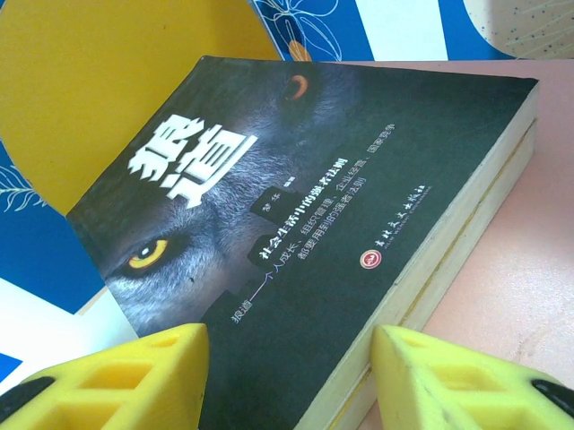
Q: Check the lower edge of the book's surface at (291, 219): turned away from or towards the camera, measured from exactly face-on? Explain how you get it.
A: Normal (right, down, forward): (-0.47, -0.56, -0.68)
Result: towards
